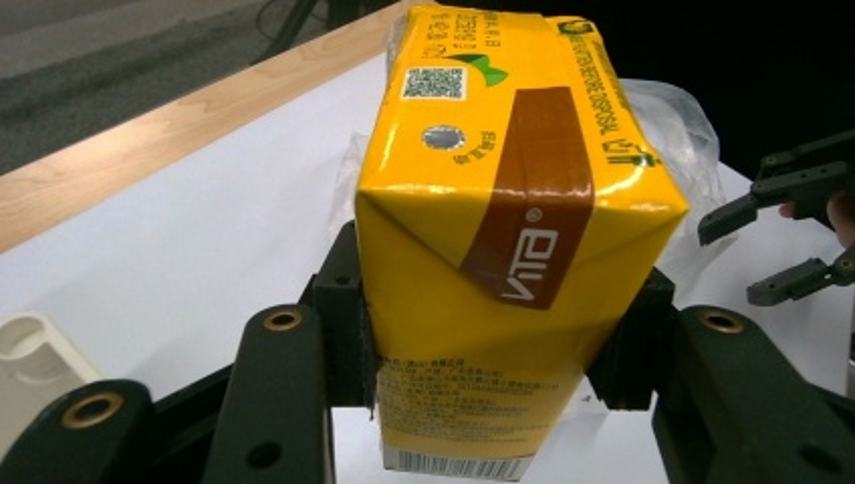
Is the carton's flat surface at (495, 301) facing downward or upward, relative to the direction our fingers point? Down.
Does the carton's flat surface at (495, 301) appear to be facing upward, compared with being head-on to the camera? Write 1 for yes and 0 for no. 0
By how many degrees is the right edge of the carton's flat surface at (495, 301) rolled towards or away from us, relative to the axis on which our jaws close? 3 deg towards.
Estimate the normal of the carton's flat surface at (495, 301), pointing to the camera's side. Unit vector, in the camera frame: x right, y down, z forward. [-0.05, 0.64, -0.77]
